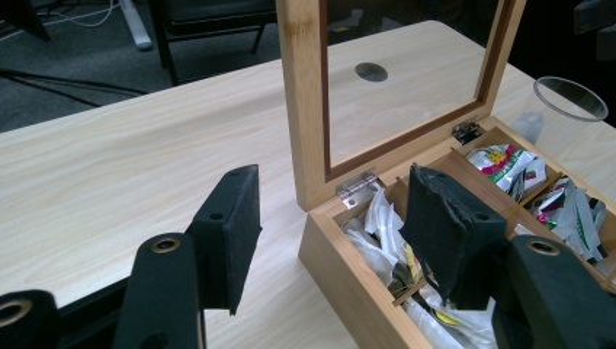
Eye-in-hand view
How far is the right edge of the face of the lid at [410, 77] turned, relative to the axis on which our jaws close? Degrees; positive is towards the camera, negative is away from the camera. -35
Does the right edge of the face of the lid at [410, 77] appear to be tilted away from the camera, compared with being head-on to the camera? Yes.
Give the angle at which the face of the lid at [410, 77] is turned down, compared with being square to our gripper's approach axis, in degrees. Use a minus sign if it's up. 17
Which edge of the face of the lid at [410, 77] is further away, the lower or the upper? The lower edge.
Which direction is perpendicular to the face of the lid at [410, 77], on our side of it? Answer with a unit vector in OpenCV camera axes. [0.57, 0.46, -0.68]
